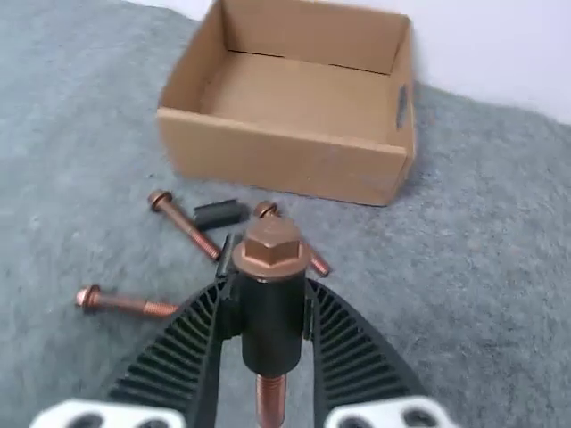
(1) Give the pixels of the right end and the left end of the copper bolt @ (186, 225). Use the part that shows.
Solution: (219, 257) and (152, 193)
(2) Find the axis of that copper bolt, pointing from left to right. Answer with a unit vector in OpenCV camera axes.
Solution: [0.73, 0.63, -0.28]
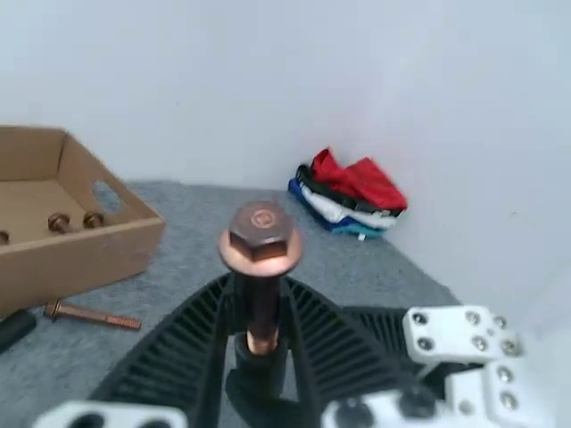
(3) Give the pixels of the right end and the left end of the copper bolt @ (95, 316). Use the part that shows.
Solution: (141, 325) and (45, 306)
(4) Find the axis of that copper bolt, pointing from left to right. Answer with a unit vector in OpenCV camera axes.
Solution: [0.84, 0.31, 0.43]
